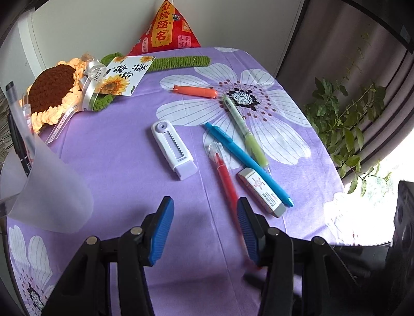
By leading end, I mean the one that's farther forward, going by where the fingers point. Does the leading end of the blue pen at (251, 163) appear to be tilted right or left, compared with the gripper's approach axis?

left

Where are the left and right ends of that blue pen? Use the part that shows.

(206, 123) and (293, 205)

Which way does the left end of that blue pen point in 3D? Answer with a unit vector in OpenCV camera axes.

x=-0.68, y=-0.67, z=0.31

